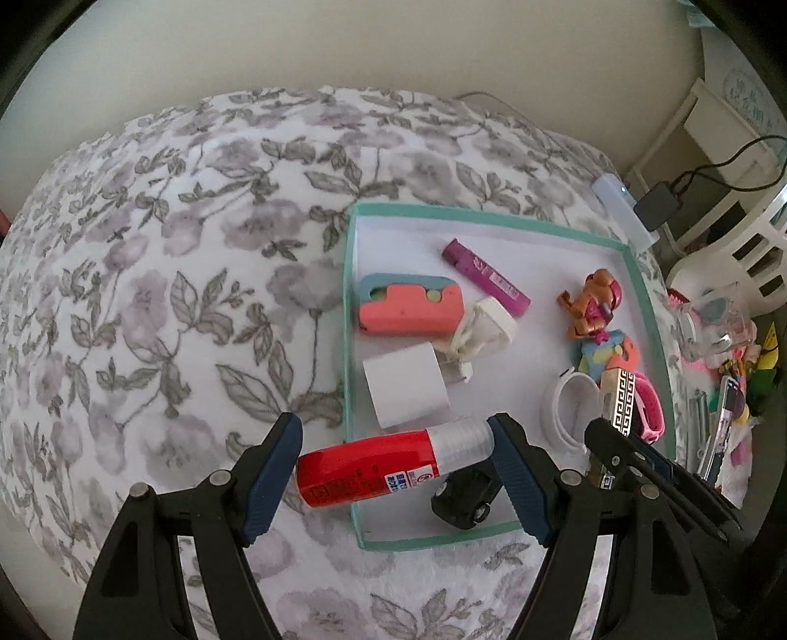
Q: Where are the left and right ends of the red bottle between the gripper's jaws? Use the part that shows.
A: column 296, row 483 and column 492, row 434
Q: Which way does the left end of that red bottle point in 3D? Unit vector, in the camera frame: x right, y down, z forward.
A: (-0.97, 0.20, -0.16)
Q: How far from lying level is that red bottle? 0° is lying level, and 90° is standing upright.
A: 2°
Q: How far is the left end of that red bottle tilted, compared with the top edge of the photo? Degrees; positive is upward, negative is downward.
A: -14
